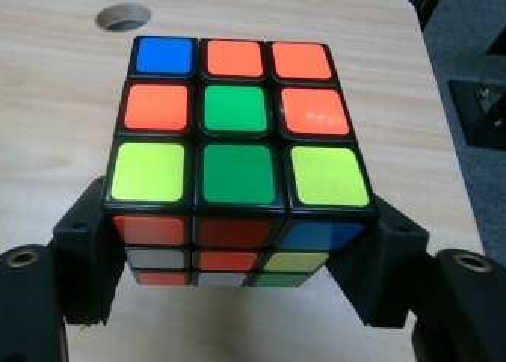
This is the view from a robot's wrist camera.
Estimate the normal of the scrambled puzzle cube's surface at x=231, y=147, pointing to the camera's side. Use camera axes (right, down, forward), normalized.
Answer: x=0.18, y=-0.48, z=-0.86
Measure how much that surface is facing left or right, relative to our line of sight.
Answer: 9 degrees right
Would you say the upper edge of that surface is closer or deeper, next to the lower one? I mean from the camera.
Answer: deeper
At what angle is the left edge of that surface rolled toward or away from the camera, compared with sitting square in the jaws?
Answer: 1 degree toward
